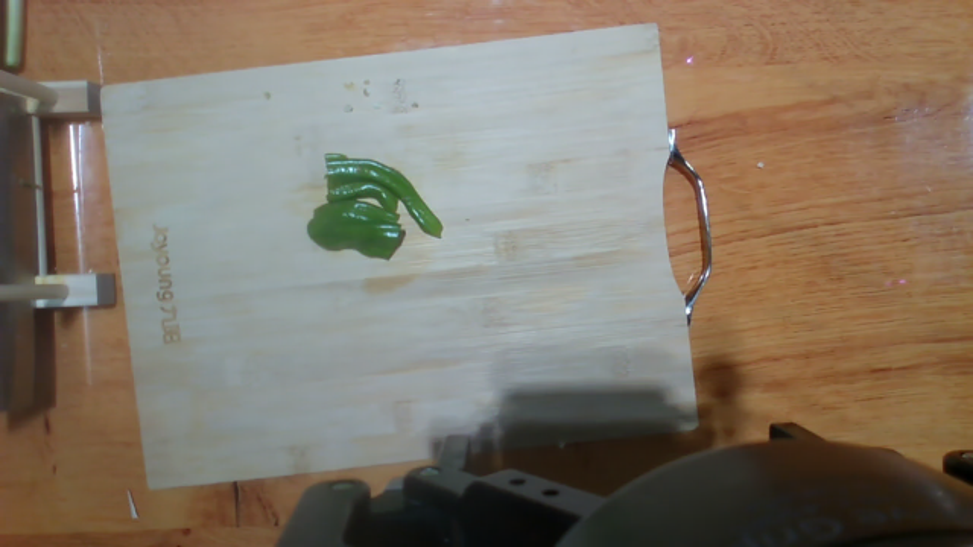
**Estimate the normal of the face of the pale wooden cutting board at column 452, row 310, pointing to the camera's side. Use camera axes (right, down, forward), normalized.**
(-0.01, 0.03, -1.00)

